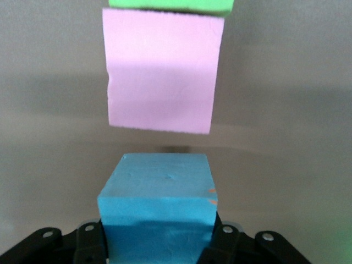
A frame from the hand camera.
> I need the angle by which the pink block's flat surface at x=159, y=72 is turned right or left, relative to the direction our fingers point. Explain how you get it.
Normal (right, down, forward): (-0.02, 0.37, -0.93)
Fingers: (0.01, -0.08, 1.00)
Result: left by 1 degree
